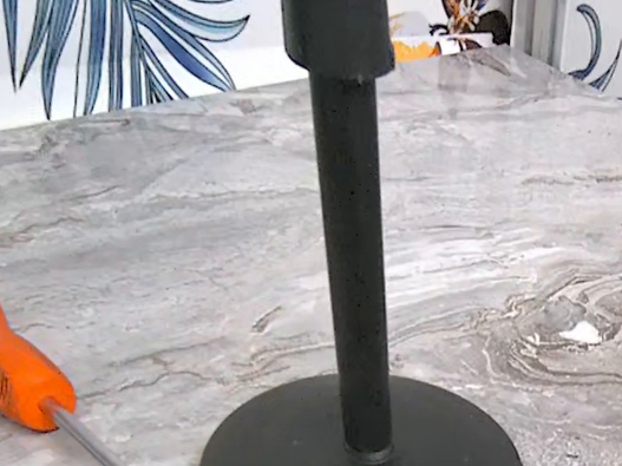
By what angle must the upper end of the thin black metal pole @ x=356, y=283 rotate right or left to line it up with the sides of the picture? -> Turn it right by 5 deg
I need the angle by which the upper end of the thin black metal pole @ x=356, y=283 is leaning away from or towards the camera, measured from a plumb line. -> Towards the camera by 2 deg
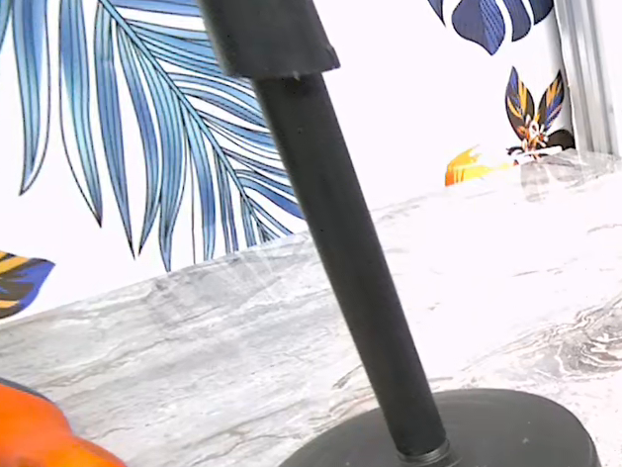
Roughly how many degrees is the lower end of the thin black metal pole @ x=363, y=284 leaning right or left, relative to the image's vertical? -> Right by 20 deg
